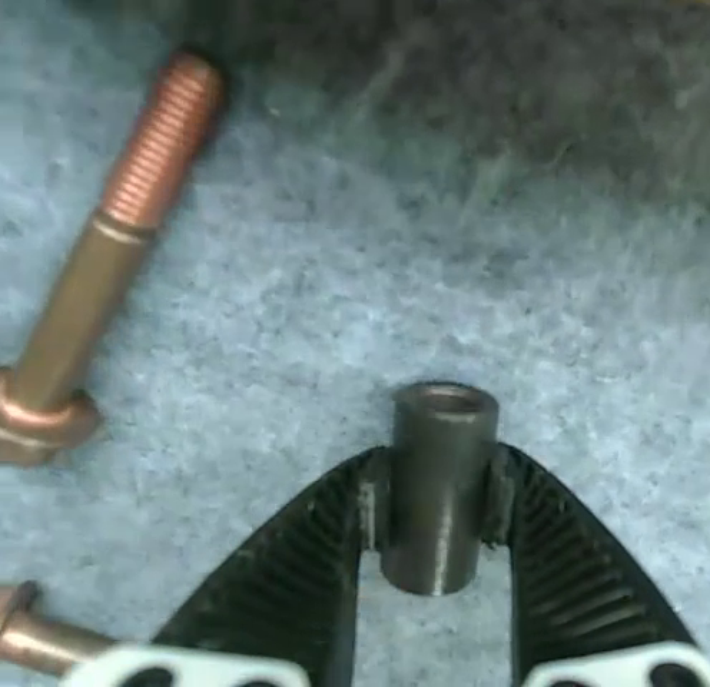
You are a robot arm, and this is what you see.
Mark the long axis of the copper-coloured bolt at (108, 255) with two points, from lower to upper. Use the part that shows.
(11, 464) and (202, 59)

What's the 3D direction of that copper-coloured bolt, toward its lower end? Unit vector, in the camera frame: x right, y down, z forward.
x=-0.49, y=0.80, z=0.35

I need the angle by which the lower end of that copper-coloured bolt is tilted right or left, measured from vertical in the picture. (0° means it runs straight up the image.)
Left by 25°

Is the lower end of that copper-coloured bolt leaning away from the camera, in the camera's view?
Yes

